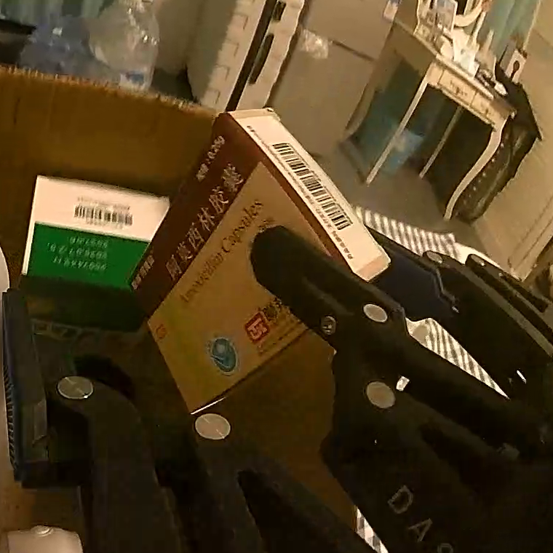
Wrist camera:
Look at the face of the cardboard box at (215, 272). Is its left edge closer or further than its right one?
further
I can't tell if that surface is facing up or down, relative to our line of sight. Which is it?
down
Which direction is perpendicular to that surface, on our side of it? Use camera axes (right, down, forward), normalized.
[-0.58, 0.26, -0.77]
